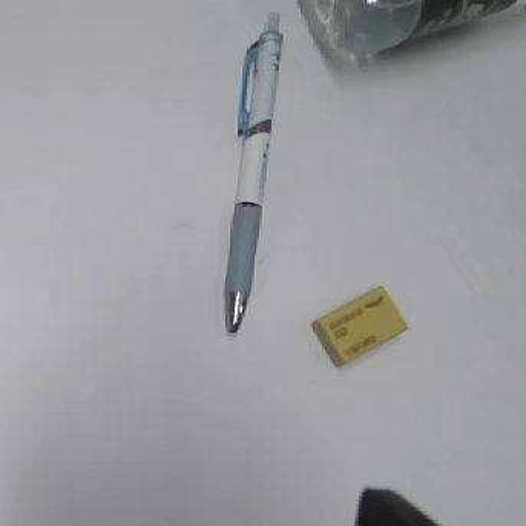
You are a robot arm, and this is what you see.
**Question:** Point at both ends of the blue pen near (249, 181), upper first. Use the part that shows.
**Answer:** (265, 12) and (235, 333)

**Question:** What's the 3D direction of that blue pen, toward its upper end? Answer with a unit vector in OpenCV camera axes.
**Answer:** [0.07, -0.94, 0.34]

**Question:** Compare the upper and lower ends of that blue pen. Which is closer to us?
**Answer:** the lower end

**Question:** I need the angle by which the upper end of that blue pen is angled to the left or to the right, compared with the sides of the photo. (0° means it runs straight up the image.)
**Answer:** to the right by 5 deg

